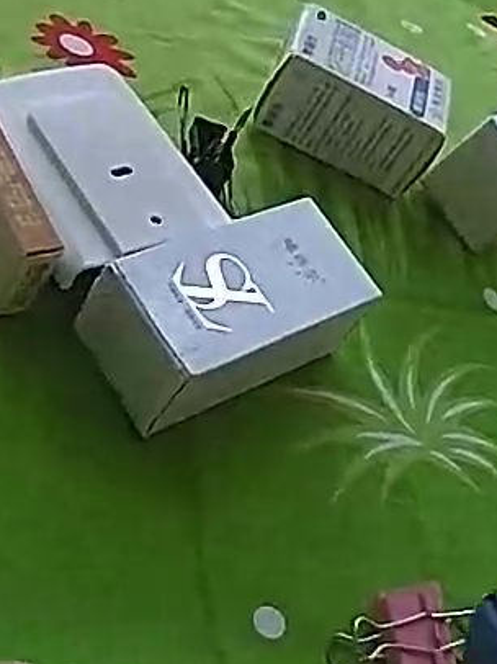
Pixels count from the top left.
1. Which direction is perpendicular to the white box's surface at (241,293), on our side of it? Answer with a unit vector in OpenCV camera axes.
x=0.42, y=-0.53, z=-0.73
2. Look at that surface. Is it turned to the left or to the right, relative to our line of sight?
right
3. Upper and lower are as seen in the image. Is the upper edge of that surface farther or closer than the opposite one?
farther
